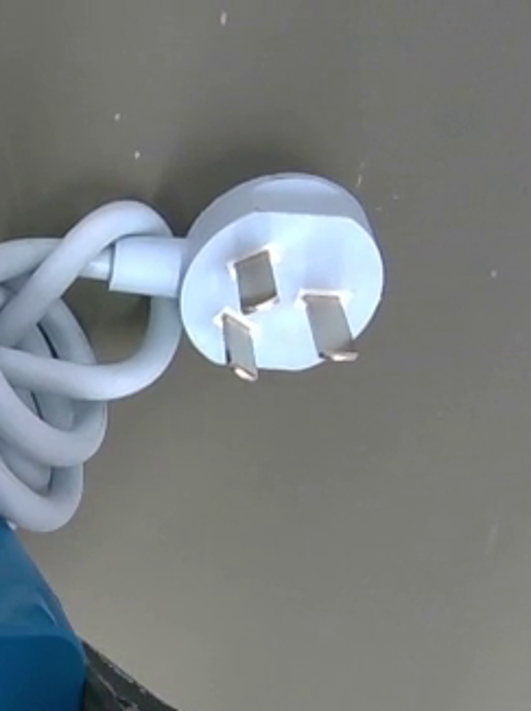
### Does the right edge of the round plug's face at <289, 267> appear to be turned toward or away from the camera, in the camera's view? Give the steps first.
Normal (right, down, forward): (0.25, 0.21, -0.95)
Result: Away from the camera

